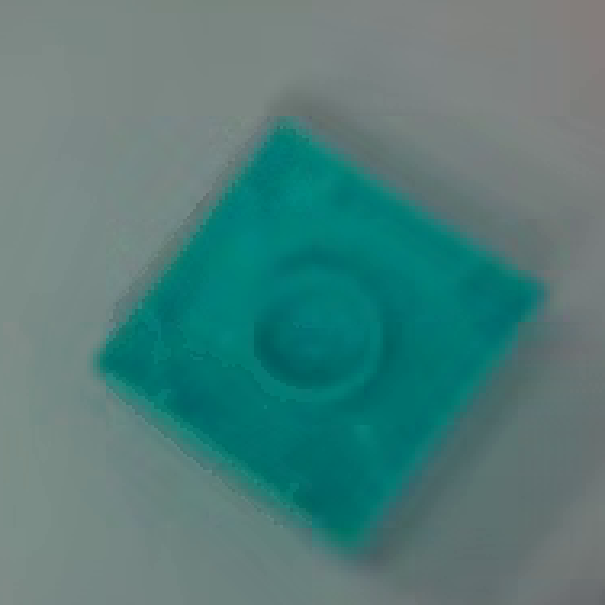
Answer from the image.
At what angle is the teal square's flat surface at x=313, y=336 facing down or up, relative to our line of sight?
up by 14°
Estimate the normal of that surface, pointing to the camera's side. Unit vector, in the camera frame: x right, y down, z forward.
[0.02, -0.26, -0.97]
